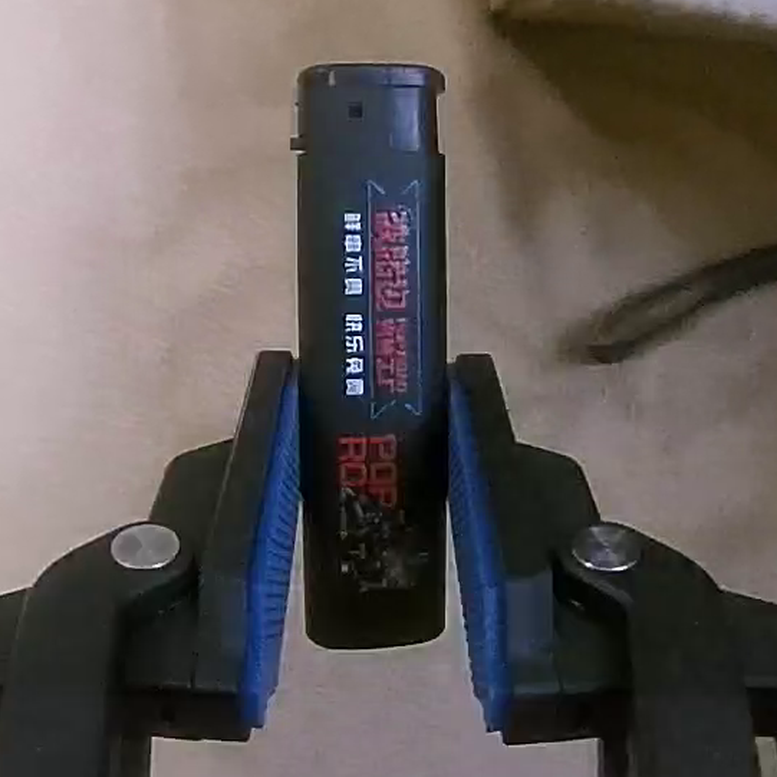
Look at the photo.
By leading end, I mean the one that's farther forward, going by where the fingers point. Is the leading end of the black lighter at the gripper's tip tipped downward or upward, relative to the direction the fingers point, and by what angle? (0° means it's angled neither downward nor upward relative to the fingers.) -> Up by 62°.
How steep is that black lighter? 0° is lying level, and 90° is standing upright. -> 1°.
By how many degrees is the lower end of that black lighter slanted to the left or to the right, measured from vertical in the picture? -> Left by 1°.
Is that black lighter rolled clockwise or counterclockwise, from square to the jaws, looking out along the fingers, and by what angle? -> 0°.
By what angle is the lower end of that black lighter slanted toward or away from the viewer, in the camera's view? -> Away by 1°.
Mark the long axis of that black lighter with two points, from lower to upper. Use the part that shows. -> (x=368, y=648) and (x=374, y=65)
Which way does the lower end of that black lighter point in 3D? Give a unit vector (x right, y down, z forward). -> (-0.01, 1.00, 0.05)
